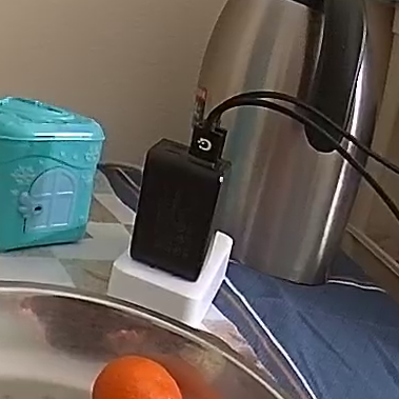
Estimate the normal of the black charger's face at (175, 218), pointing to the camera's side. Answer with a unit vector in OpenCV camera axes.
x=-0.18, y=0.28, z=-0.94

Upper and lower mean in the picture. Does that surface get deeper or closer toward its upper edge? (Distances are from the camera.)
closer

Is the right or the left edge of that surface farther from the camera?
left

